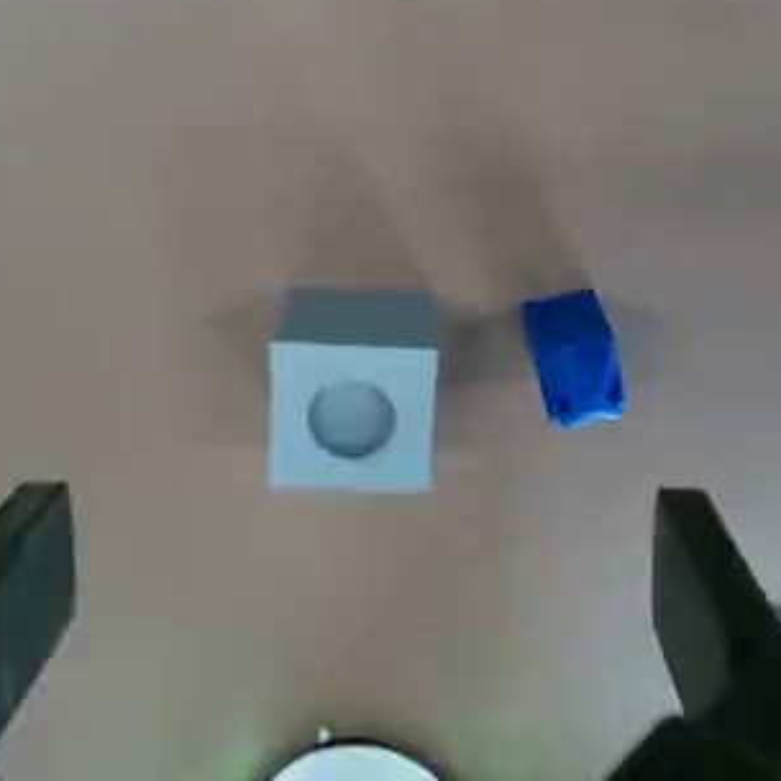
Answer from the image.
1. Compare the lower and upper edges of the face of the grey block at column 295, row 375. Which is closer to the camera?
upper
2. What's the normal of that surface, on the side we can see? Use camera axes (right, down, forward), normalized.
[-0.03, 0.47, -0.88]
